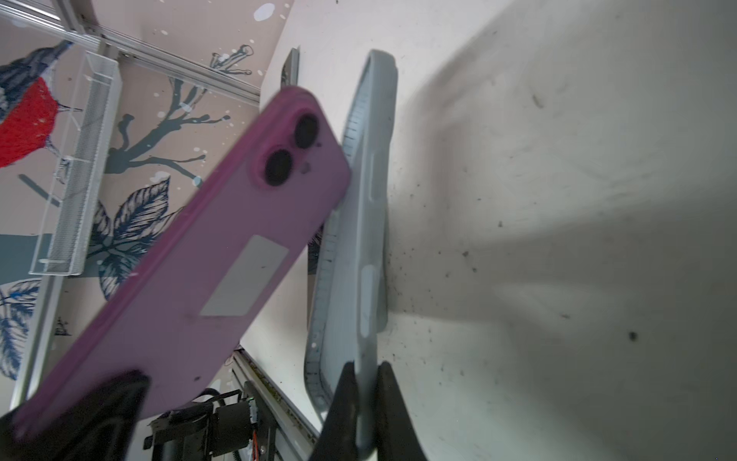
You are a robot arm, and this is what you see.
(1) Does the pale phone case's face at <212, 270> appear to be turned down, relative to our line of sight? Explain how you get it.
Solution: Normal (right, down, forward): [0.76, 0.49, -0.43]
Result: Yes.
